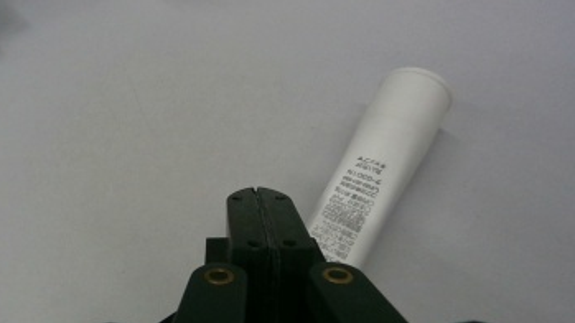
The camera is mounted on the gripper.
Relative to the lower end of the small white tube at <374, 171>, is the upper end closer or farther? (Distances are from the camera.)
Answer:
Farther.
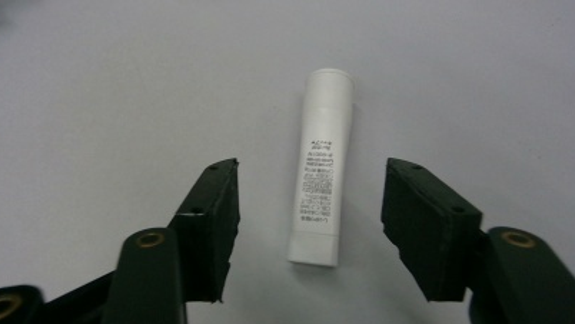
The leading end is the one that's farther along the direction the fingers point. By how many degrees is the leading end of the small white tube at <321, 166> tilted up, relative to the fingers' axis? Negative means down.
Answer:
54
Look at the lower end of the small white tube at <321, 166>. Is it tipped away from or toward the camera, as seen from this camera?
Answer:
Toward.
